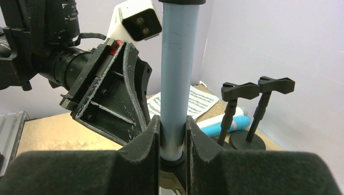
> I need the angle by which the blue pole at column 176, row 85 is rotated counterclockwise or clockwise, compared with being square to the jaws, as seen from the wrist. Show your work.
Ends: upper column 180, row 3; lower column 172, row 160
Axis, lower to upper (right, down, forward): [0.03, -0.86, -0.52]
Fingers: [0.01, -0.77, 0.64]
Result: Clockwise by 2°.
